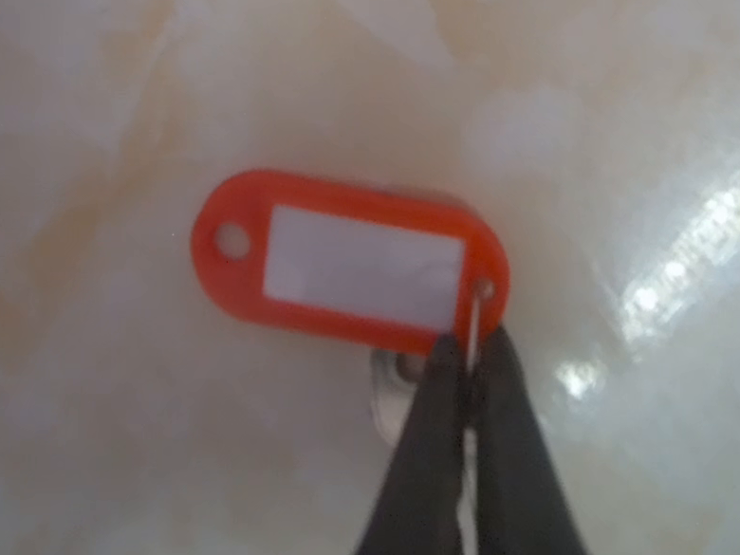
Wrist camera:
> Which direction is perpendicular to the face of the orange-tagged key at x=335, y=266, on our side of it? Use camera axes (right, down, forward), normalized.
[-0.15, 0.42, -0.89]
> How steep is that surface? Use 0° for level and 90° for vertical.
3°.
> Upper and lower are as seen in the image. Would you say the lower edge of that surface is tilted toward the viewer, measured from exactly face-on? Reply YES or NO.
NO
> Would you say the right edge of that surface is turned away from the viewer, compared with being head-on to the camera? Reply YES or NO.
NO
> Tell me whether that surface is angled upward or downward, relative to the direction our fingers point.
Upward.
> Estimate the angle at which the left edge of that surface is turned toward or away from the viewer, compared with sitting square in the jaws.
Away from the viewer by 2°.
